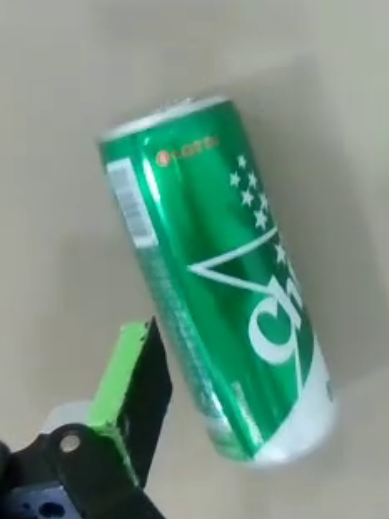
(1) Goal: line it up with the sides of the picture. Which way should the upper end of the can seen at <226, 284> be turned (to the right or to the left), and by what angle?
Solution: turn it right by 19°
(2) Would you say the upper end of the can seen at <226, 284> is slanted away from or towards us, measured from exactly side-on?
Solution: towards
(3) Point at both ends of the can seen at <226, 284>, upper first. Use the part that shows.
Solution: <167, 106> and <291, 461>
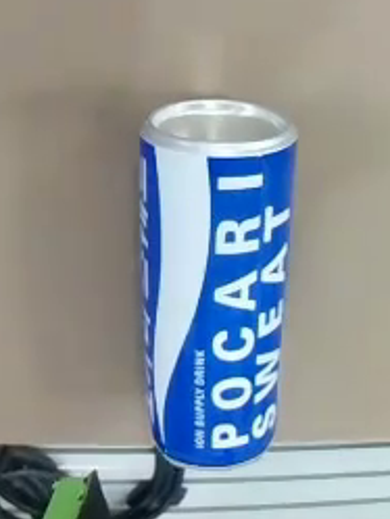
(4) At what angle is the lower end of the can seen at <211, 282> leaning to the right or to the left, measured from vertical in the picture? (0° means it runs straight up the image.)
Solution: 0°
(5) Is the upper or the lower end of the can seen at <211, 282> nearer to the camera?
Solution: upper
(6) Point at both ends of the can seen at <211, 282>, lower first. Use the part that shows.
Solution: <212, 466> and <212, 98>
